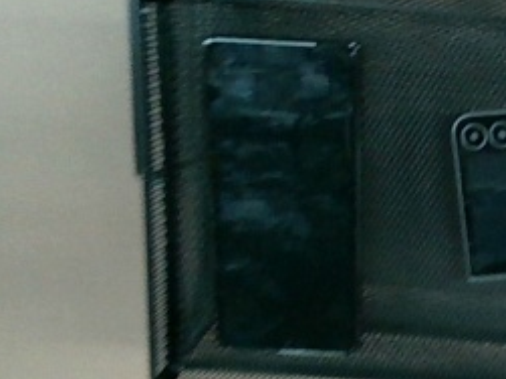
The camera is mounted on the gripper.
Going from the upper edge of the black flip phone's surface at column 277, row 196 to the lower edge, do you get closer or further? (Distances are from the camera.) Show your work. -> Normal (right, down, forward): [-0.32, 0.21, -0.92]
Result: Further
